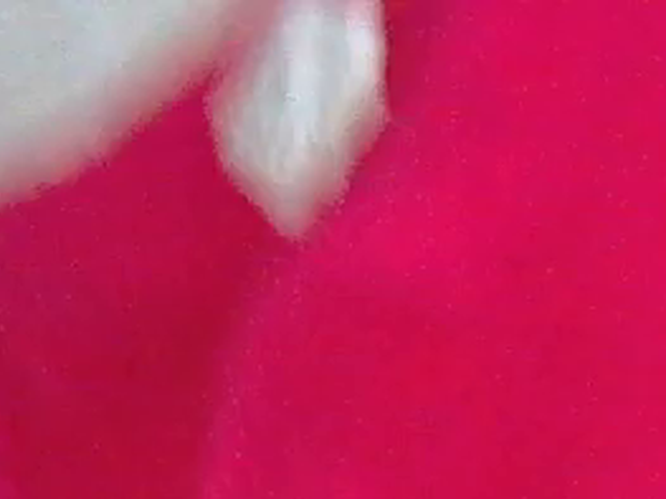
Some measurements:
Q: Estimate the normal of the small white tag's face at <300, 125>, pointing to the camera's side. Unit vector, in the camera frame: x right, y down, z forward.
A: (-0.01, -0.13, -0.99)
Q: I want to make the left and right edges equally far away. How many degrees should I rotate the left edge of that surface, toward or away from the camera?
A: turn it toward the camera by 2°
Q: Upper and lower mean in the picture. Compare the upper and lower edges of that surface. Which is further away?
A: upper
